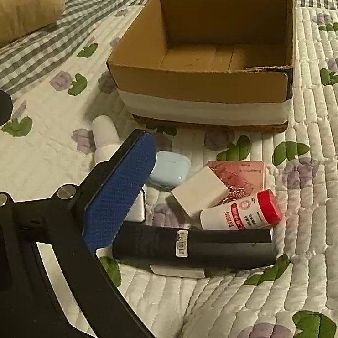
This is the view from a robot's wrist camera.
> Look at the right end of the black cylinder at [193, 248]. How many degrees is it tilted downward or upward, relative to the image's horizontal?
4 deg downward.
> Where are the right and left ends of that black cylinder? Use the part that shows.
[275, 249] and [113, 236]
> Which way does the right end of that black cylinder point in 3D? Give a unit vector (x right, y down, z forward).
x=0.98, y=0.07, z=-0.18
